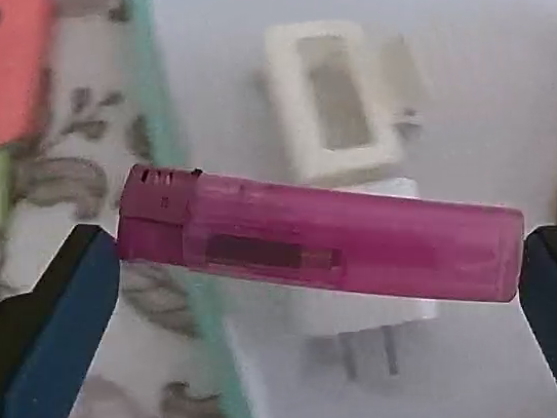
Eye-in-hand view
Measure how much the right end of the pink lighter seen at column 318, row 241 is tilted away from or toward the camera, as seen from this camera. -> 0°
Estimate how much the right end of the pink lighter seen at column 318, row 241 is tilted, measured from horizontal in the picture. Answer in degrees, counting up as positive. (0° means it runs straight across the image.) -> -6
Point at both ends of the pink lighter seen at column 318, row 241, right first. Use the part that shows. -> column 520, row 258 and column 117, row 212
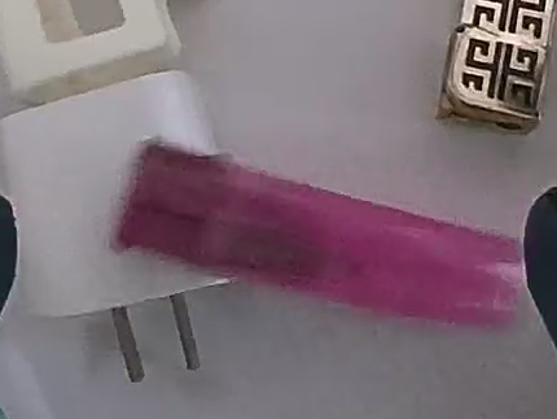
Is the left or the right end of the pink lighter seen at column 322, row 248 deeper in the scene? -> Right
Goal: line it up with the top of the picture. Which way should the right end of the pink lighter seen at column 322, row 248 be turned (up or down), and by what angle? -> Turn it 15° up
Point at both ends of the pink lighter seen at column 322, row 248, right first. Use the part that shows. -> column 518, row 297 and column 129, row 189
